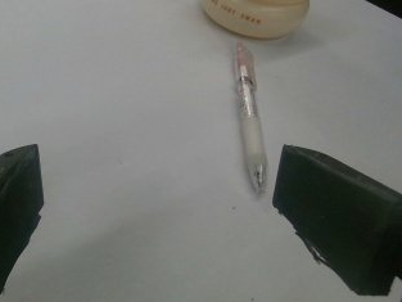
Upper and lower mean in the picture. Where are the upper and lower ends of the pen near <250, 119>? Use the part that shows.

<240, 42> and <259, 193>

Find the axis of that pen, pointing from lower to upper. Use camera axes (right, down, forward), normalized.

[0.01, -0.78, 0.62]

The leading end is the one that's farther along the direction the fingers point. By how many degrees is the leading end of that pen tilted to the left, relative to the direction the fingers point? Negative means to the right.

-12

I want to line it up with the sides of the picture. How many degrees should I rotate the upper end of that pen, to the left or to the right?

Turn it 7 degrees to the right

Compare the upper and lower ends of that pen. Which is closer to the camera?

The lower end

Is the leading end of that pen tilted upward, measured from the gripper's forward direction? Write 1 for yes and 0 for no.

1

